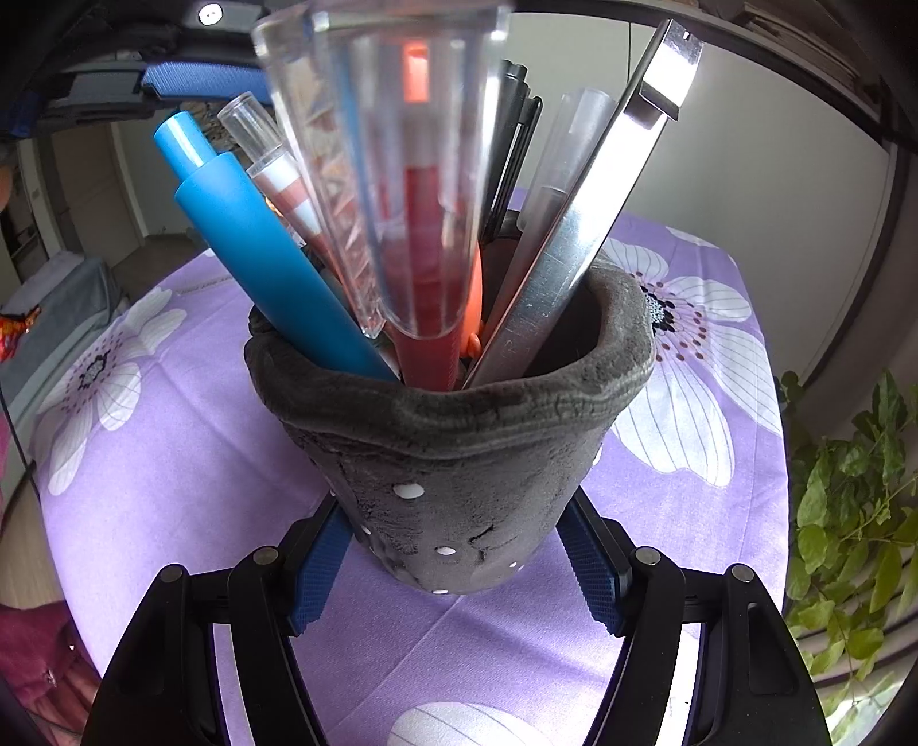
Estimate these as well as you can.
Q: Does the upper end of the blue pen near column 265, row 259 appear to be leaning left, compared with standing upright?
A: yep
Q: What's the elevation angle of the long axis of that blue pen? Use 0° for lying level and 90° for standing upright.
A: 69 degrees
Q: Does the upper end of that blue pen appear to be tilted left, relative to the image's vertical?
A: yep
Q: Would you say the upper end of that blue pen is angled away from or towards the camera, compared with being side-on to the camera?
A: towards
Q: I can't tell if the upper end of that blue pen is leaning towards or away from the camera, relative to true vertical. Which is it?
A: away
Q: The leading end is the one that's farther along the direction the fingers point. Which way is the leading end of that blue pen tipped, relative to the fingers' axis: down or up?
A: down
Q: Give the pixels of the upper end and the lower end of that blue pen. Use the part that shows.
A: column 166, row 120 and column 379, row 396
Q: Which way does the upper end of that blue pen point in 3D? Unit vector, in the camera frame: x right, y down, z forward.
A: x=-0.38, y=-0.64, z=-0.67
